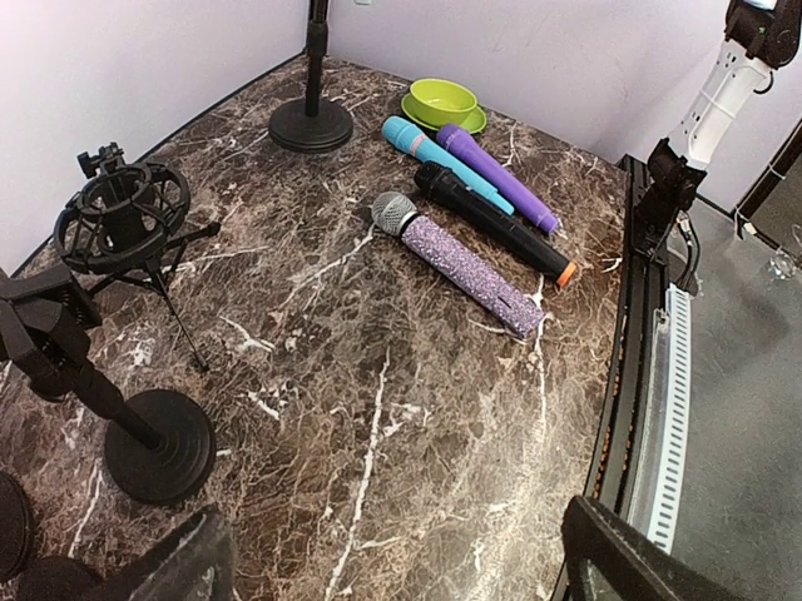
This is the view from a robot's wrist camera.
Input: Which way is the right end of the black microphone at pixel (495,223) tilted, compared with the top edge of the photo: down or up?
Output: down
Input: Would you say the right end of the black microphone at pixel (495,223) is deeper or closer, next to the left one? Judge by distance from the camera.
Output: closer
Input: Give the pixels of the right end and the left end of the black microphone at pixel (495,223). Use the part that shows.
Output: (570,279) and (417,170)
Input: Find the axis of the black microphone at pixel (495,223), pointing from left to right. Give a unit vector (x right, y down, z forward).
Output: [0.77, 0.60, -0.22]
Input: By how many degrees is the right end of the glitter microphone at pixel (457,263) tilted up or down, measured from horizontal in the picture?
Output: down by 39°
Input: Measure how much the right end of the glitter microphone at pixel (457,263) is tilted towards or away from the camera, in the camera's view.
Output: towards by 12°
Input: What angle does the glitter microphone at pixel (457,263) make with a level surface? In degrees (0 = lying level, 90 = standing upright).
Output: 3°
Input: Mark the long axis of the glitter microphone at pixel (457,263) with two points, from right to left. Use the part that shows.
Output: (535,328) and (376,199)
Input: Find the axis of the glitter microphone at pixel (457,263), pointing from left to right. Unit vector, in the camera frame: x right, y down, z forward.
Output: [0.73, 0.63, -0.24]
